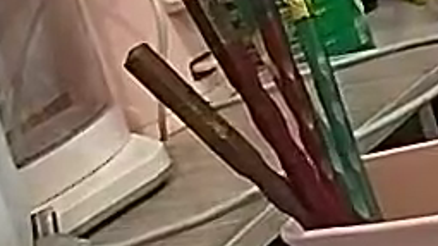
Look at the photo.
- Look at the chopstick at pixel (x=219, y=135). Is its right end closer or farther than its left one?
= Farther.
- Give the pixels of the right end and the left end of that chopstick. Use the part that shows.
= (x=309, y=220) and (x=131, y=49)
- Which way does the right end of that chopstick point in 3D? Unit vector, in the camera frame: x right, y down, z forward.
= (0.69, 0.64, 0.34)
